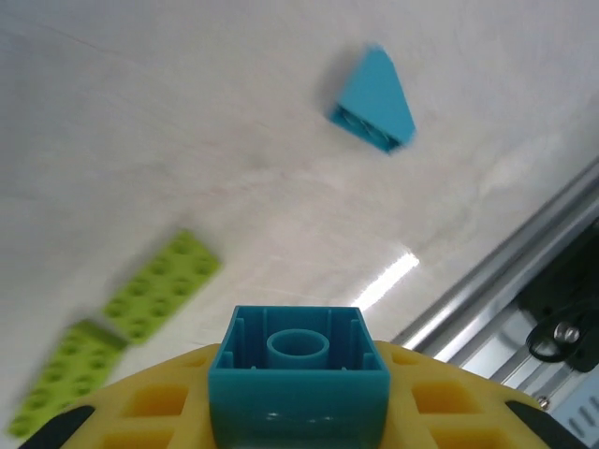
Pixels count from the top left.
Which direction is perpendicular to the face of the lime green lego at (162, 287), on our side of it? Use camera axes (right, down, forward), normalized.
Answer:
[0.12, -0.02, -0.99]
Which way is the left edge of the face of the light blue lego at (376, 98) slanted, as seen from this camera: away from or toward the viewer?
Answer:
Toward
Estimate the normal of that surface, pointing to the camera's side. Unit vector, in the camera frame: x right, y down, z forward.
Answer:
[0.13, -0.03, -0.99]
